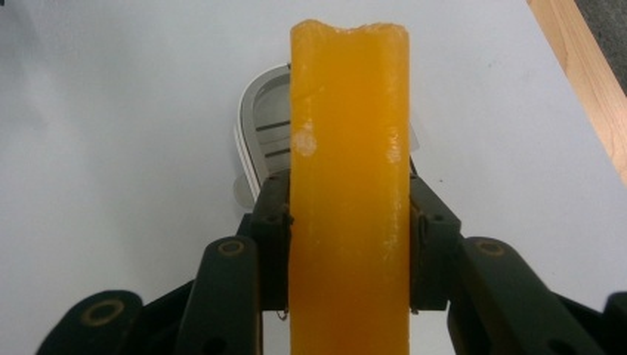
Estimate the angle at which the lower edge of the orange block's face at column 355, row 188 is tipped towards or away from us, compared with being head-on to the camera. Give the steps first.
Normal (right, down, forward): [-0.06, -0.03, -1.00]
Result: 0 degrees
